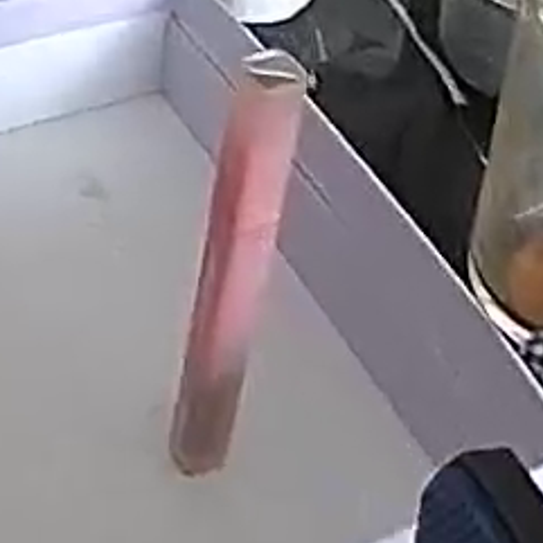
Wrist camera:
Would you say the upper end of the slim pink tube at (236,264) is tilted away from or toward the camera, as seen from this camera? Toward the camera.
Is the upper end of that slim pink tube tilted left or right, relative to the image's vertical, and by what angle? 11 deg right.
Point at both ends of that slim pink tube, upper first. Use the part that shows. (274,51) and (193,475)
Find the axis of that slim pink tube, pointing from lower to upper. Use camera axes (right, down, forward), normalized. (0.15, -0.70, -0.70)
